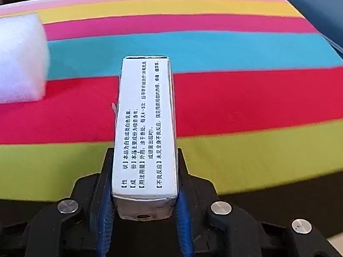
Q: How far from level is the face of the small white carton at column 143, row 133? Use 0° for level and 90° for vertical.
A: 8°
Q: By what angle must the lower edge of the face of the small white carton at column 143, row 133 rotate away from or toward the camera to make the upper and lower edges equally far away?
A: Turn it 30° away from the camera
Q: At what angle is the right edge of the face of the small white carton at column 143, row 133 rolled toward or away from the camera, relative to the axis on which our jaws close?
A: 4° toward
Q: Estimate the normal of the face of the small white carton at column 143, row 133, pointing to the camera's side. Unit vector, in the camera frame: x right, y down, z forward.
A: (0.03, -0.52, -0.85)
